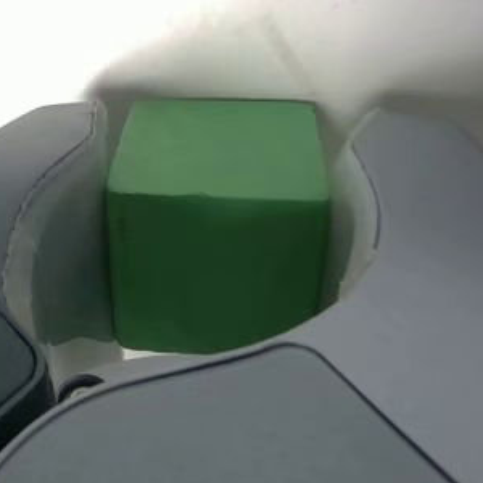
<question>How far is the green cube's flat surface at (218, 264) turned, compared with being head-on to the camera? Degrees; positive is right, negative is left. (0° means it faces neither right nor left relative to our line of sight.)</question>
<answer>-2</answer>
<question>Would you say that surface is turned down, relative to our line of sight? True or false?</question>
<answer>True.</answer>
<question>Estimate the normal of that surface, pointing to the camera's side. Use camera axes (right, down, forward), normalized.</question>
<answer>[0.00, 0.54, -0.84]</answer>
